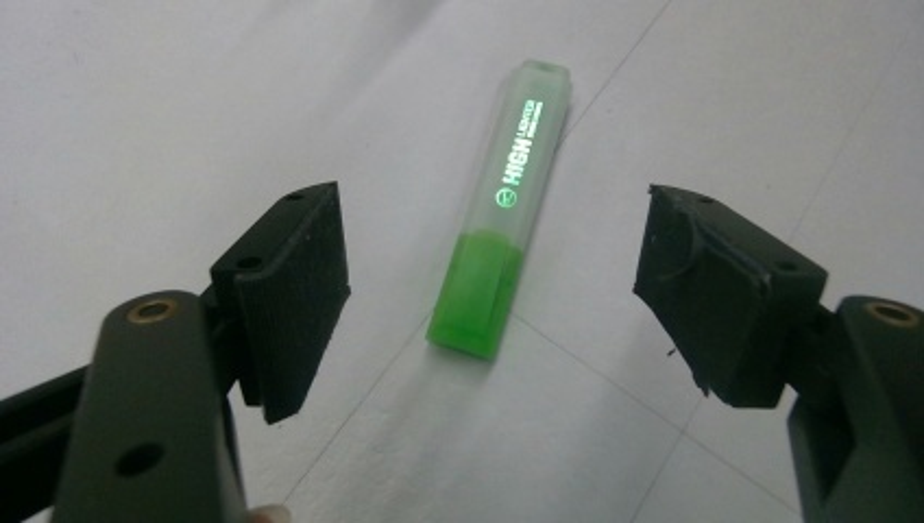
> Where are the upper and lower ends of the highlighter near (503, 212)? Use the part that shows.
(553, 63) and (457, 350)
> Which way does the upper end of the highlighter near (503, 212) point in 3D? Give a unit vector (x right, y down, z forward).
x=0.32, y=-0.91, z=0.28
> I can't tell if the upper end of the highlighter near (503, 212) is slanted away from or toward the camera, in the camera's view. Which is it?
away from the camera
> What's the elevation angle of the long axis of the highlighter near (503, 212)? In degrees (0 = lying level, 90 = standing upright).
0 deg
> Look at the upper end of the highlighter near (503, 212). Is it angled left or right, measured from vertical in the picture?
right
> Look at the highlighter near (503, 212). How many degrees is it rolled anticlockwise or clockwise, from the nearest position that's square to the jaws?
22 deg clockwise
